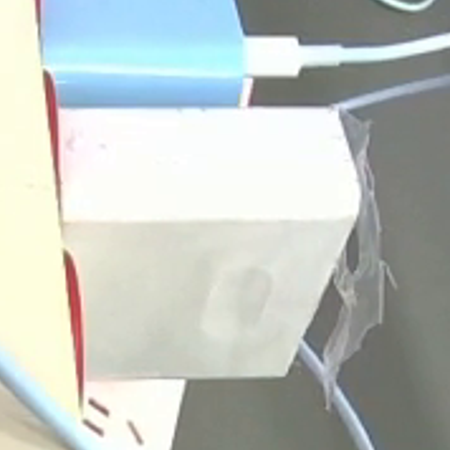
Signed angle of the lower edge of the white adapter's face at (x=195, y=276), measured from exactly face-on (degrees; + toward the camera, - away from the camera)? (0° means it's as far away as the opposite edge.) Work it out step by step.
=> Normal (right, down, forward): x=0.19, y=0.69, z=-0.70
Result: -47
